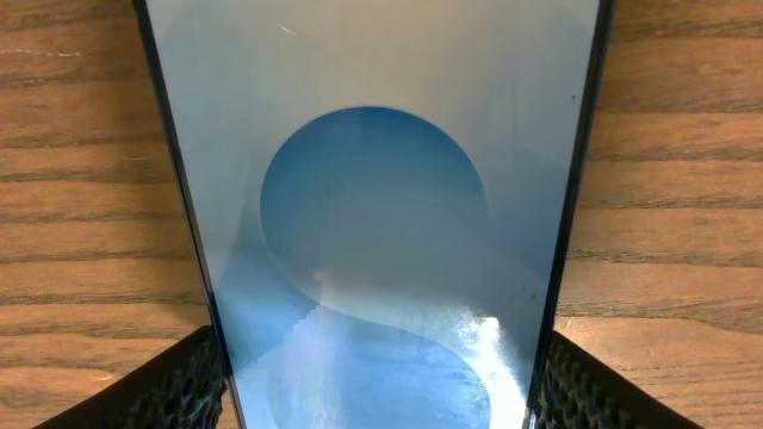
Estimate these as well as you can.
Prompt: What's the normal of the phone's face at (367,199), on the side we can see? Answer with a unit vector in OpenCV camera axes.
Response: x=-0.06, y=0.36, z=-0.93

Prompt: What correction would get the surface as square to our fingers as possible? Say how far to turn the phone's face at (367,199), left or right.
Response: turn it 3° right

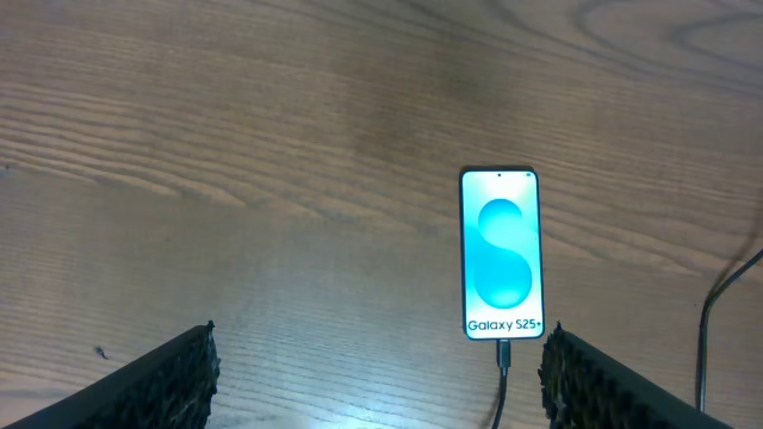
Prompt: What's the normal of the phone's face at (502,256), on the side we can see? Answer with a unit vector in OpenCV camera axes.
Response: x=0.03, y=-0.09, z=-1.00

